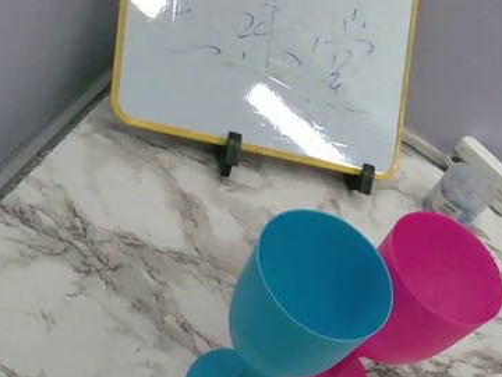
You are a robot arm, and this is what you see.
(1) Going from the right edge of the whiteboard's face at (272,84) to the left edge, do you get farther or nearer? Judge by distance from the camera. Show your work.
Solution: Normal (right, down, forward): x=0.32, y=-0.17, z=-0.93
Result: Nearer
